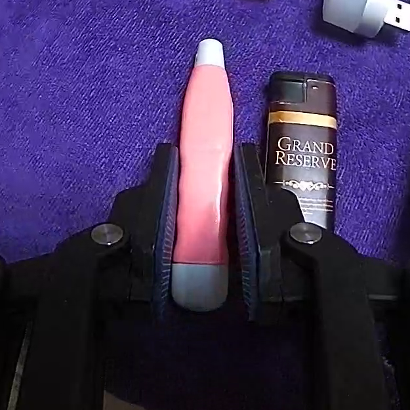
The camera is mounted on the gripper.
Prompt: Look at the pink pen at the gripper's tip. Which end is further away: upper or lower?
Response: upper

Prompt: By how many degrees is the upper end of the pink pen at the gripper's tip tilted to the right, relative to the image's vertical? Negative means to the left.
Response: 3

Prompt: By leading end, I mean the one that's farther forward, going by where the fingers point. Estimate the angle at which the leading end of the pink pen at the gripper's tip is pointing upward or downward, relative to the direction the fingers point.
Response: up by 45°

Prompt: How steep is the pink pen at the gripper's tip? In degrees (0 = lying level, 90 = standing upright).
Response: 1°

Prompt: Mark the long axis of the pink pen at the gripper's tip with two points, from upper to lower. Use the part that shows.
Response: (211, 39) and (196, 310)

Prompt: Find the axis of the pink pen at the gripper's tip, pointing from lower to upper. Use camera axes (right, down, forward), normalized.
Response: [0.05, -0.99, 0.16]

